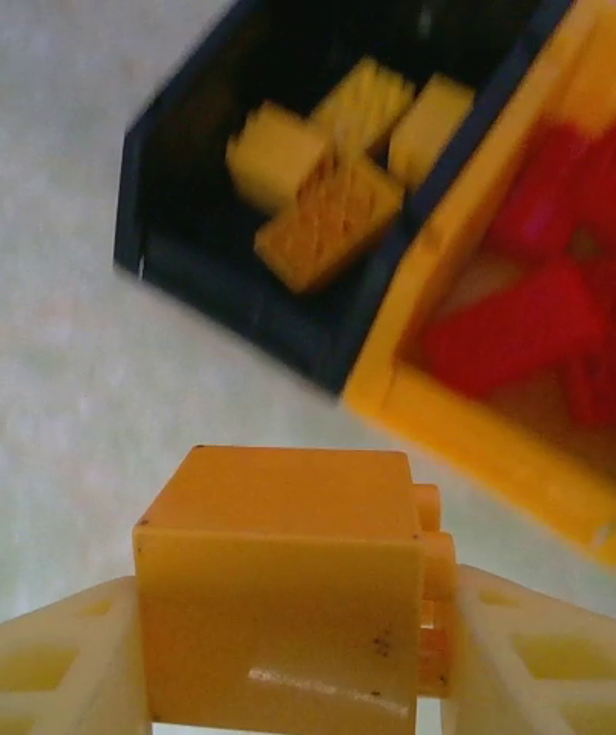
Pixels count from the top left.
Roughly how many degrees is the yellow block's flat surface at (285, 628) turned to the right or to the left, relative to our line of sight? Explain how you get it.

Normal (right, down, forward): x=-0.08, y=0.24, z=-0.97
Result: 8° left.

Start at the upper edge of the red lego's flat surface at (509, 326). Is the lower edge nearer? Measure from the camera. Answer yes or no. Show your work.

Normal (right, down, forward): x=-0.39, y=-0.14, z=-0.91
Result: Yes.

